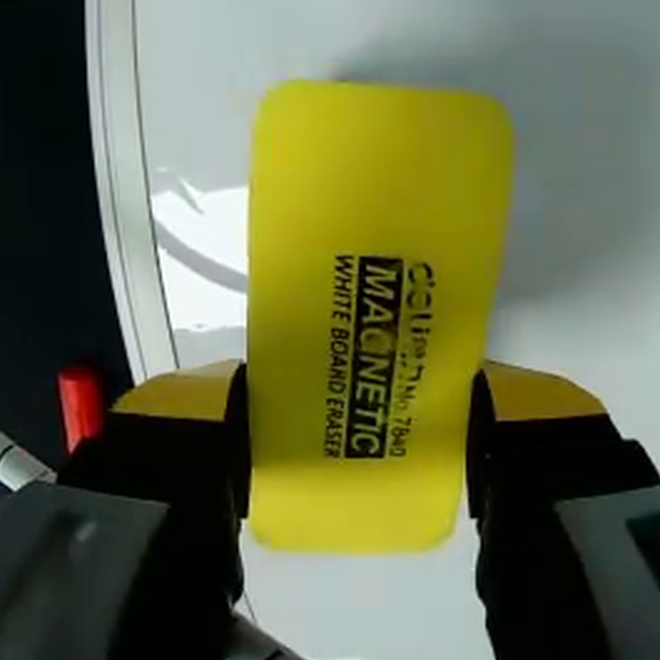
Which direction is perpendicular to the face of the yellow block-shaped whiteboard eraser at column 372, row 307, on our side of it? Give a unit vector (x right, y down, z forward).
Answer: x=0.01, y=0.35, z=-0.94
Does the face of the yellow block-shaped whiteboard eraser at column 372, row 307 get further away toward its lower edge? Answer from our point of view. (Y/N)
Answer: Y
